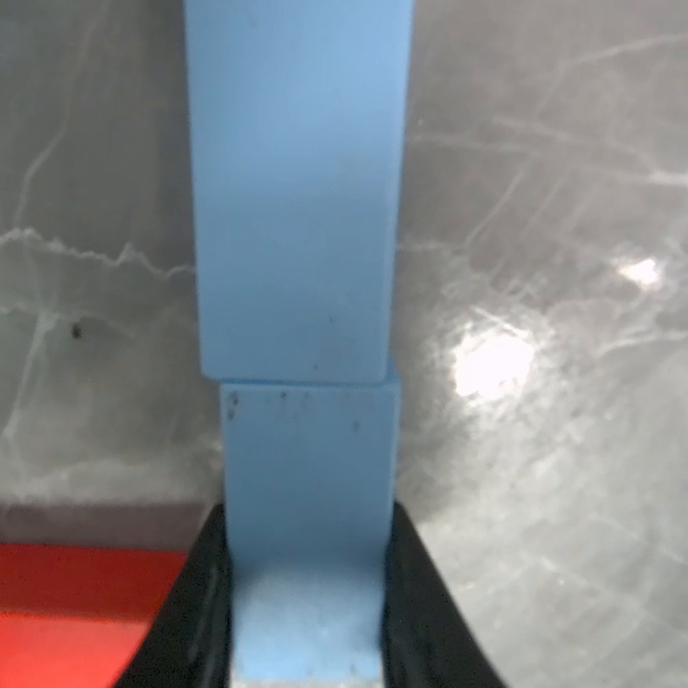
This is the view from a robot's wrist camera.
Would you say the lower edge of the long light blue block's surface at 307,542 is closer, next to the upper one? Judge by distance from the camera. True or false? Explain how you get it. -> Normal (right, down, forward): x=0.10, y=0.38, z=-0.92
Result: False
